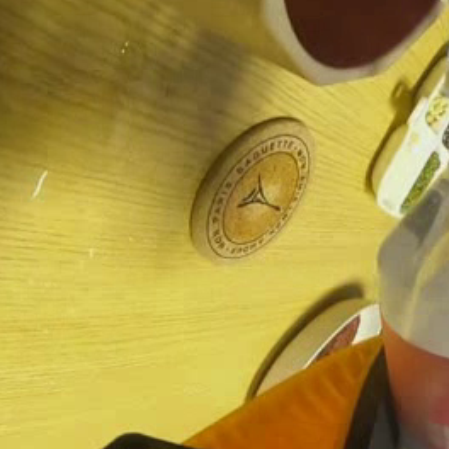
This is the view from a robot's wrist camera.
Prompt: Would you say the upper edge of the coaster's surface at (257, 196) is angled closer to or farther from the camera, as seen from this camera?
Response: closer to the camera

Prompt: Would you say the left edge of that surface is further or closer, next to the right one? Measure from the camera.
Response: closer

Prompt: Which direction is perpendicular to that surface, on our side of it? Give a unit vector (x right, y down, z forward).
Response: (0.67, 0.38, -0.64)

